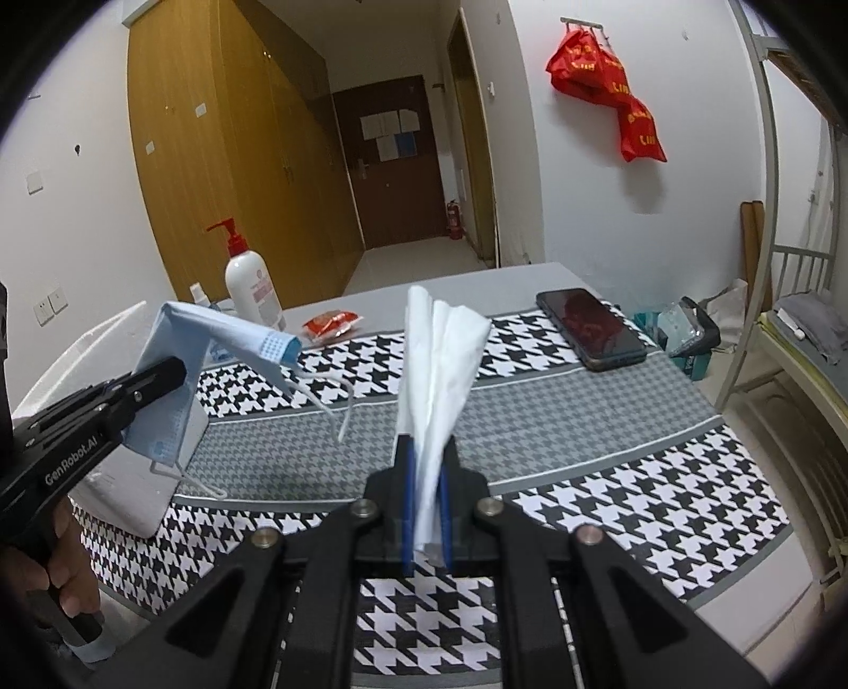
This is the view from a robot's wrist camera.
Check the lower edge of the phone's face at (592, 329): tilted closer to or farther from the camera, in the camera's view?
Closer.

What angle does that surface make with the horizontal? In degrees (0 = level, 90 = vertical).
1°.

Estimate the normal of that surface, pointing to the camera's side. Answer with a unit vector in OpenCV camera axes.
[-0.18, -0.83, -0.53]

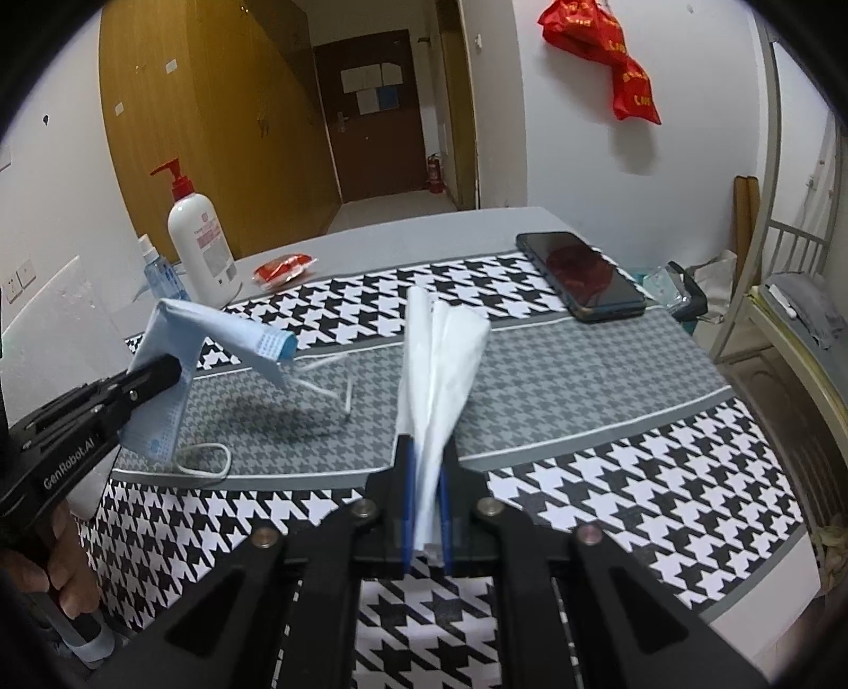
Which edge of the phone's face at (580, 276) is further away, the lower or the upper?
Upper.

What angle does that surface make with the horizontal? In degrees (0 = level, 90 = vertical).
1°.

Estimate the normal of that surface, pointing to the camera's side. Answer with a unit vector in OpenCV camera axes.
[-0.14, -0.74, -0.65]

